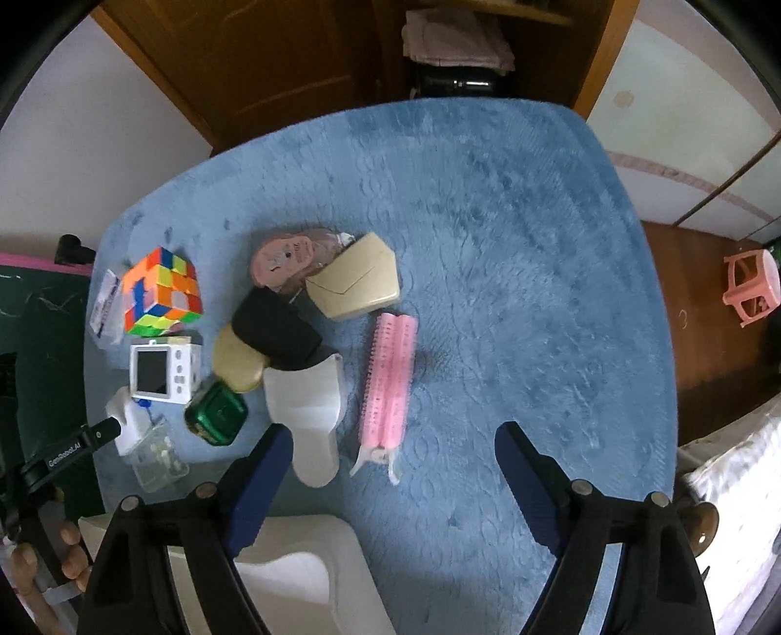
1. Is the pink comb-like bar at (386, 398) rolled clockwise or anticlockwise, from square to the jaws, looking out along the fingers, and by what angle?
9° clockwise
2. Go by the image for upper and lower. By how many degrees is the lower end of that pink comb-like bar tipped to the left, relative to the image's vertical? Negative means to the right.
9
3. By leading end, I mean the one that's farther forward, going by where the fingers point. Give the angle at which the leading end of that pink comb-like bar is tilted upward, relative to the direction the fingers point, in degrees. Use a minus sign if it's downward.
70
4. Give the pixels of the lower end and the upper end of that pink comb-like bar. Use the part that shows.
(373, 481) and (400, 314)
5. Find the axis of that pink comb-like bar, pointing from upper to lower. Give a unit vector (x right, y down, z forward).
x=-0.16, y=0.97, z=-0.18
